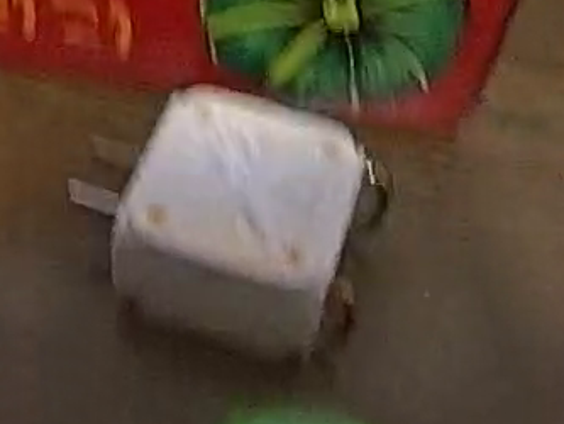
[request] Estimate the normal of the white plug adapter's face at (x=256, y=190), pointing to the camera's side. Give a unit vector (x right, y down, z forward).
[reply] x=0.08, y=-0.52, z=-0.85
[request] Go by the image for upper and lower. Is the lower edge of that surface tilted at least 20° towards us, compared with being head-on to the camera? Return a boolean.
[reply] true
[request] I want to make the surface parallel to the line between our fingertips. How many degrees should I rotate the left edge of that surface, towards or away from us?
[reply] turn it 3° away from us
